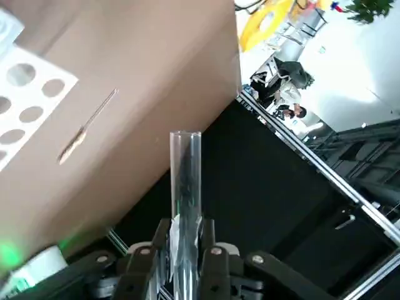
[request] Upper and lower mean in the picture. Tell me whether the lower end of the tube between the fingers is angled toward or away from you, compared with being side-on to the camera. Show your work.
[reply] Ends: lower (185, 299); upper (187, 131)
Axis, upper to lower (right, down, forward): [-0.02, 1.00, 0.07]
Result: away from me
